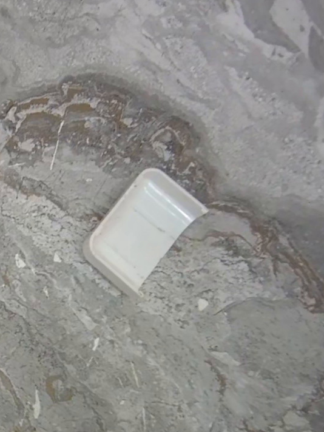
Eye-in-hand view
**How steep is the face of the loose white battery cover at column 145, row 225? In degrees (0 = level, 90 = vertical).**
10 degrees

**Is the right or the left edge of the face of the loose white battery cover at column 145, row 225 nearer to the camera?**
The left edge

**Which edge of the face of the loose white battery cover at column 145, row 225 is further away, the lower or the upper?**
The upper edge

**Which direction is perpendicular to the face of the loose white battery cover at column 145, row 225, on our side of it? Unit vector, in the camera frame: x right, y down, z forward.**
x=0.52, y=-0.15, z=-0.84

